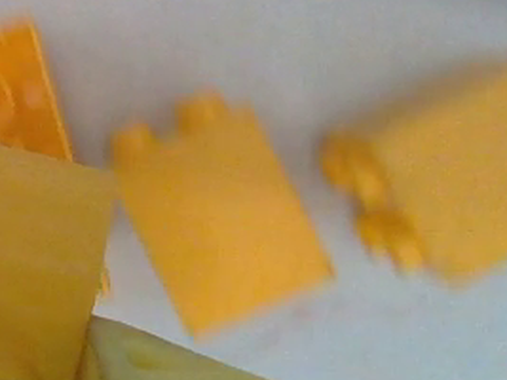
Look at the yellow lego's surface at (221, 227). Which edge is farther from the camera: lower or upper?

Lower.

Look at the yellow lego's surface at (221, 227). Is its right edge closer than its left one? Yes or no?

No.

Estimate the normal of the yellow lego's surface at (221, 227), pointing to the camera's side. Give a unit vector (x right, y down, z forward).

[0.19, 0.10, -0.98]

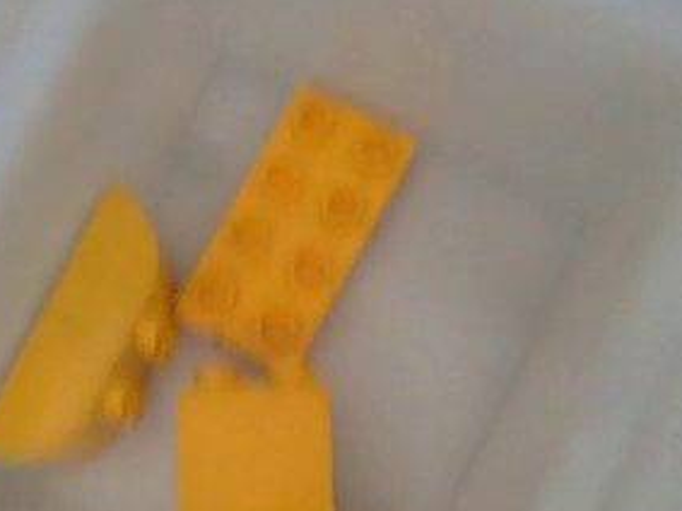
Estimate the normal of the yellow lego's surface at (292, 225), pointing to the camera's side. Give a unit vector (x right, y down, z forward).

[0.14, -0.26, -0.96]

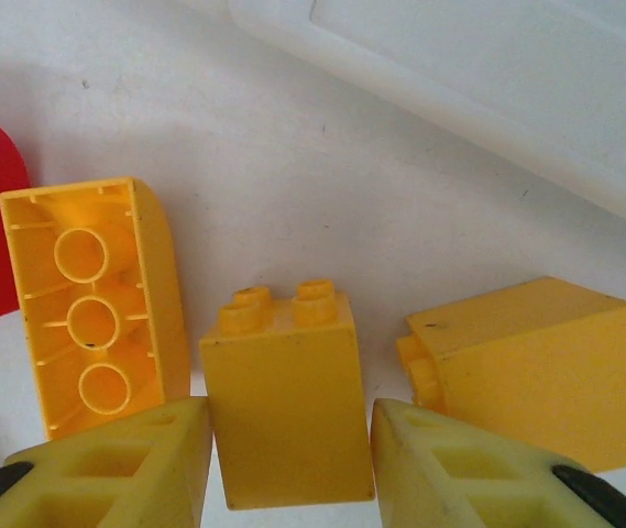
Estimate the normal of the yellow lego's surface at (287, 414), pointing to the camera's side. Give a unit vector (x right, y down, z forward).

[-0.03, 0.13, -0.99]

